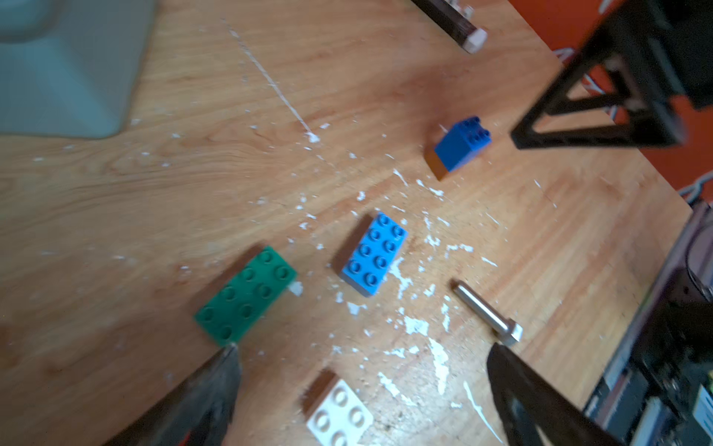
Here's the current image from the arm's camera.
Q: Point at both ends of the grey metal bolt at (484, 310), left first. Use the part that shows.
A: (455, 283) and (518, 341)
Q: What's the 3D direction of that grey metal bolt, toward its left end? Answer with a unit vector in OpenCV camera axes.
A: (-0.74, -0.66, 0.17)
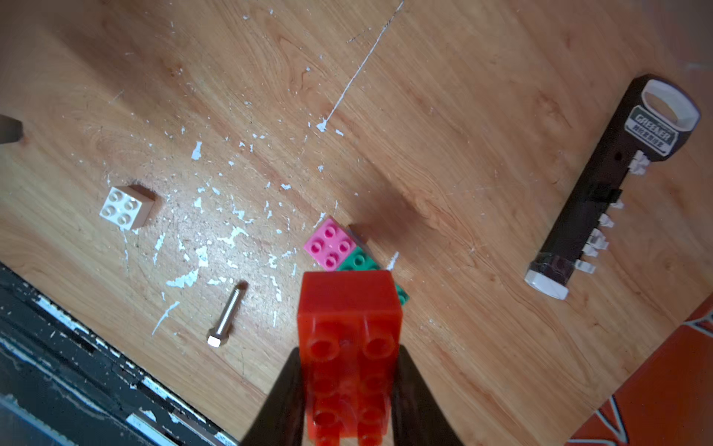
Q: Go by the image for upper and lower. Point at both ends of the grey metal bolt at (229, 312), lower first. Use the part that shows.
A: (212, 346) and (244, 281)
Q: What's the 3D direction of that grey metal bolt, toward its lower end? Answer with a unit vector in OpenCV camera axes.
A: (-0.46, 0.89, -0.02)
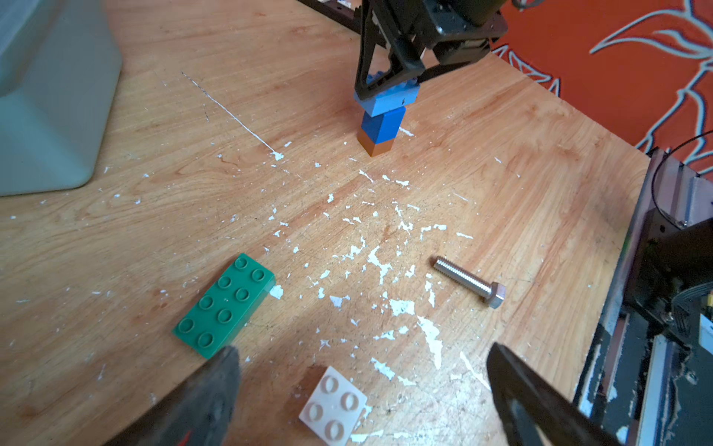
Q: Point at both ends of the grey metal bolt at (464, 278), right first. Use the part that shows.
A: (503, 300) and (430, 258)
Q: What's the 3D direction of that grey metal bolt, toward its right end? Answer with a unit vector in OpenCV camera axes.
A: (0.85, 0.48, -0.21)
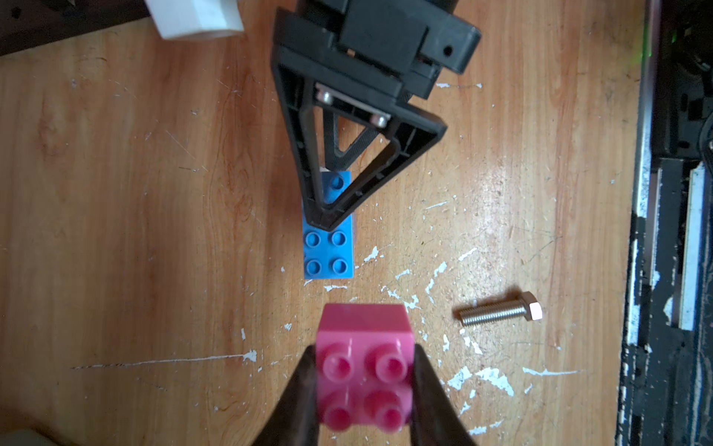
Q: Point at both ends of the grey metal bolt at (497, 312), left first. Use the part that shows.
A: (459, 318) and (540, 304)
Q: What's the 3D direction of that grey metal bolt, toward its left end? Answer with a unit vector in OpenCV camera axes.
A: (-0.97, 0.21, 0.13)
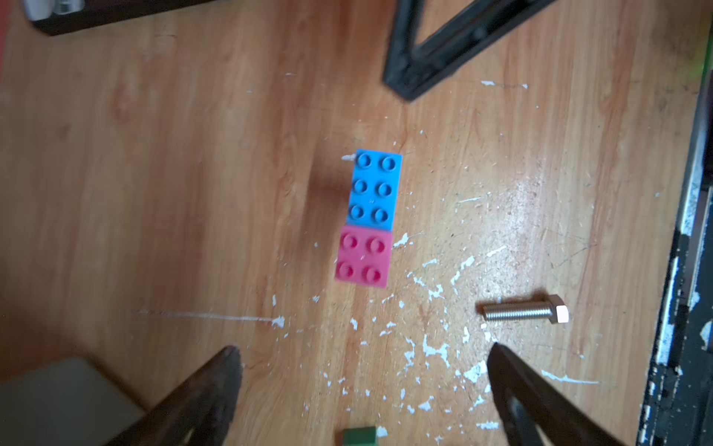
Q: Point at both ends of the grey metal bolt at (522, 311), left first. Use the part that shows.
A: (483, 313) and (568, 309)
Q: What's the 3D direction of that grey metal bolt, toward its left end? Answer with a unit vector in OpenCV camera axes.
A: (-0.97, 0.11, 0.20)
